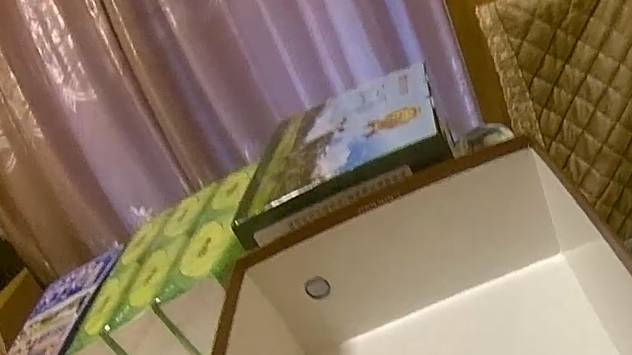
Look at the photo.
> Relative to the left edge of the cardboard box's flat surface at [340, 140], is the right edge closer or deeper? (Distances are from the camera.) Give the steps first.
Normal (right, down, forward): x=-0.46, y=-0.82, z=-0.34
Result: closer
